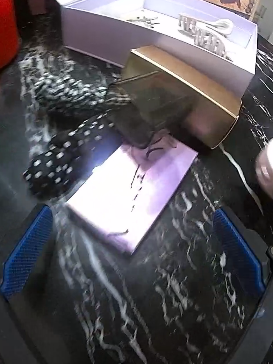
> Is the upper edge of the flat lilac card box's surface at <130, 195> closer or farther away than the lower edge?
farther away
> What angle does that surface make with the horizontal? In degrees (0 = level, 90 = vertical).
2°
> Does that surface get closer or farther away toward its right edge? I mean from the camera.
farther away
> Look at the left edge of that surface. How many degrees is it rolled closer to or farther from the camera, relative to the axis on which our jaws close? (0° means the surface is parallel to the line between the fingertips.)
8° closer
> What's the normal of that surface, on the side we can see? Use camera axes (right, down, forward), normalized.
x=0.17, y=-0.42, z=-0.89
